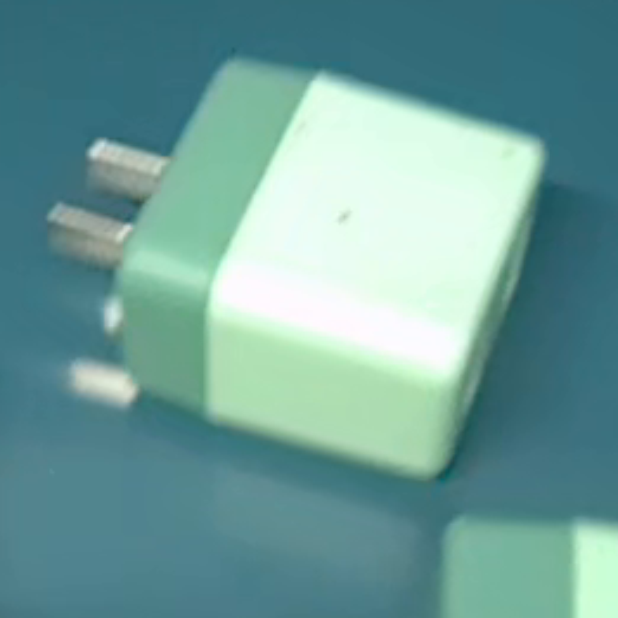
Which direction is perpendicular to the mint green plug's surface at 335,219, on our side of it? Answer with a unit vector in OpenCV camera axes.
(0.05, -0.62, -0.79)
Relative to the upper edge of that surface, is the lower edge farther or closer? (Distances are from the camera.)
Closer
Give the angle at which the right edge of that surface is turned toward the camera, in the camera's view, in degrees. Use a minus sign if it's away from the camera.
-4
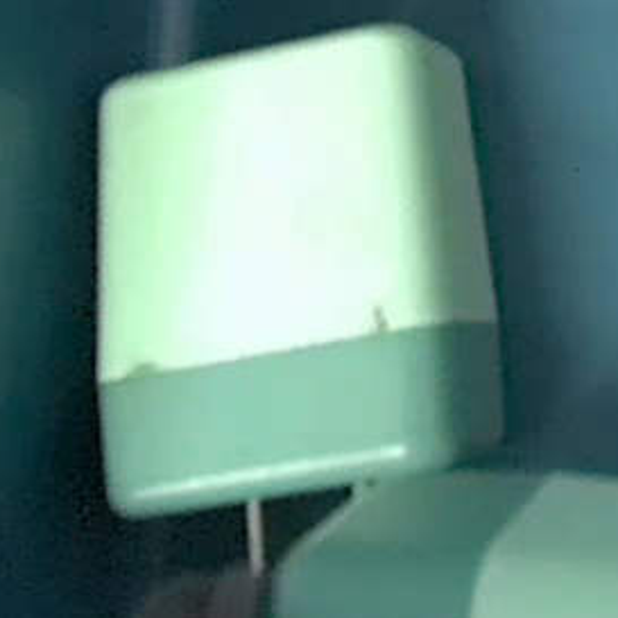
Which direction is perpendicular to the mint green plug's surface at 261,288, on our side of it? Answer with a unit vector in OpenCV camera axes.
(-0.31, -0.02, -0.95)
